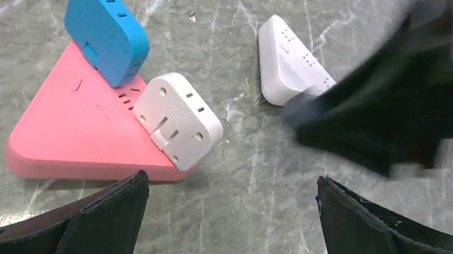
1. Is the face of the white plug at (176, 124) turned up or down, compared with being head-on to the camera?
Down
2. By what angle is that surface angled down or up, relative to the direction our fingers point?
Up by 22 deg
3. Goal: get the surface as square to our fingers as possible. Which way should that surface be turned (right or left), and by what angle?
Turn it right by 29 deg
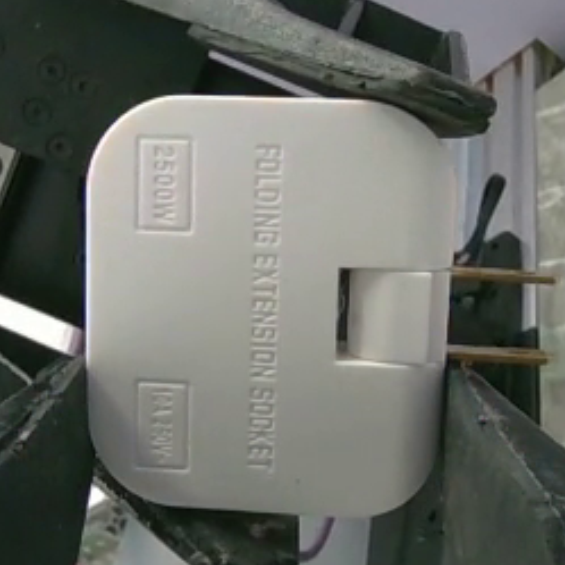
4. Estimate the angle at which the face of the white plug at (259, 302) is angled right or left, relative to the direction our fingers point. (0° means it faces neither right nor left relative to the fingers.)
Left by 4 deg
